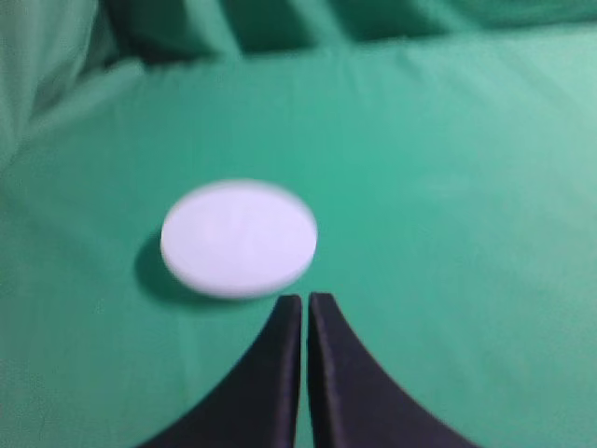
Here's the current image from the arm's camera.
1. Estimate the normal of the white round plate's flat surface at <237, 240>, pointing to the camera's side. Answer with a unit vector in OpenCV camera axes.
[0.03, -0.76, -0.65]
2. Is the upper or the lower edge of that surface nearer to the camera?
lower
